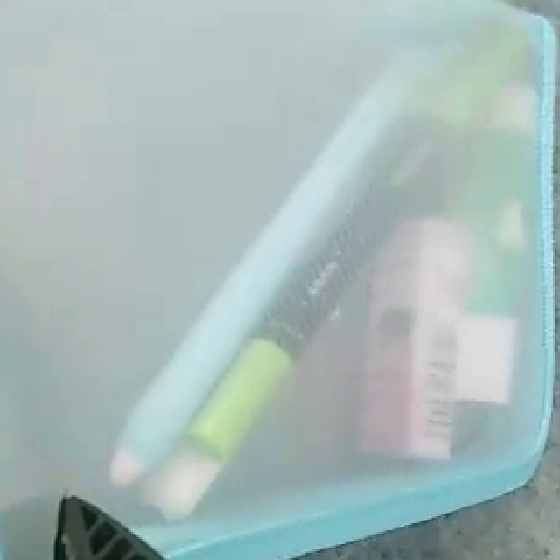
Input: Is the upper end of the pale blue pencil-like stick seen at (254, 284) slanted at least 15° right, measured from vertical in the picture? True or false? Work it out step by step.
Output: Ends: upper (421, 52); lower (113, 480)
Result: True
